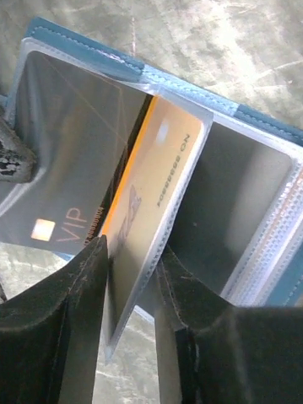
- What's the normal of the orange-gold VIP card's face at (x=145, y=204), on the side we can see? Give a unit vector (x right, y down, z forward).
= (-0.89, -0.22, -0.39)
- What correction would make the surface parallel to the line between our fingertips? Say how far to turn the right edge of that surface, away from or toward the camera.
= Turn it away from the camera by 64°.
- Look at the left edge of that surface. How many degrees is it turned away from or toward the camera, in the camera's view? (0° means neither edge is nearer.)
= Away by 67°.
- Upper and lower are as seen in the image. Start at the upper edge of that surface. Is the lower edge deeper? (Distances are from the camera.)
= No.
